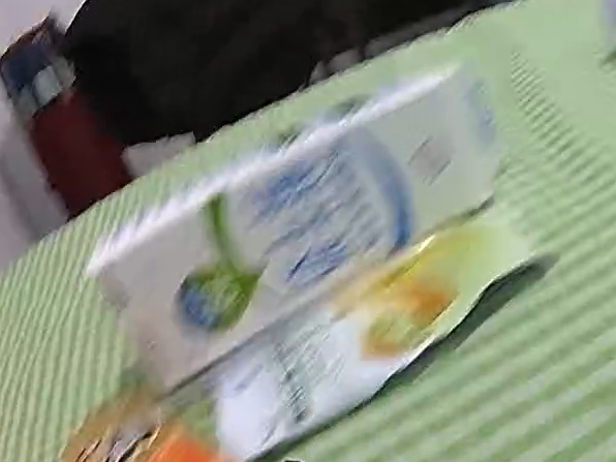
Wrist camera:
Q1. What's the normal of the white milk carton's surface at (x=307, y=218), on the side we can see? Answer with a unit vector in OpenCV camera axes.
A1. x=0.21, y=0.15, z=-0.97

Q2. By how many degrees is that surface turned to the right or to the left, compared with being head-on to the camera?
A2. 12° right.

